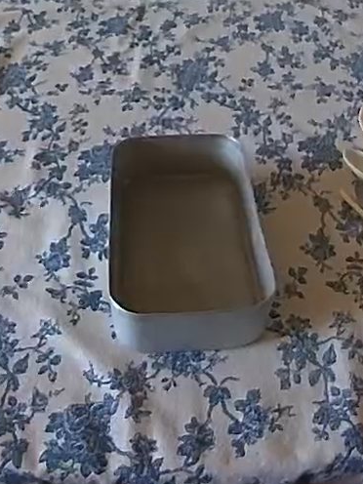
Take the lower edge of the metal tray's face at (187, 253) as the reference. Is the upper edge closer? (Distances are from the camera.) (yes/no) No.
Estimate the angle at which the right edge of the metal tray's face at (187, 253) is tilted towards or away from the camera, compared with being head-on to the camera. 1 degree away from the camera.
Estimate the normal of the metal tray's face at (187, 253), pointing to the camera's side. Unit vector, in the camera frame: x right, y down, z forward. (0.01, -0.66, -0.75)
